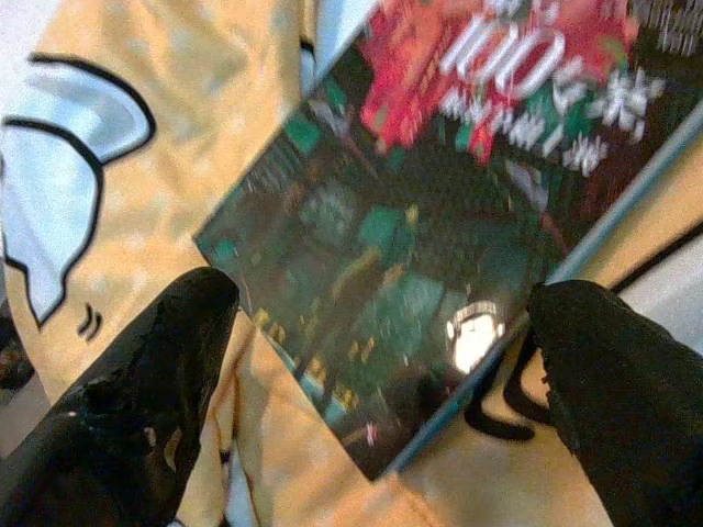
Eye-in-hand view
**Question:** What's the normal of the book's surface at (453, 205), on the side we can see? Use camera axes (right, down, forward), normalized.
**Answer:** x=-0.53, y=-0.31, z=-0.78

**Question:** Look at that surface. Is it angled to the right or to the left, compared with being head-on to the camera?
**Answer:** to the left

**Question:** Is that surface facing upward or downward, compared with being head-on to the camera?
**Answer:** upward

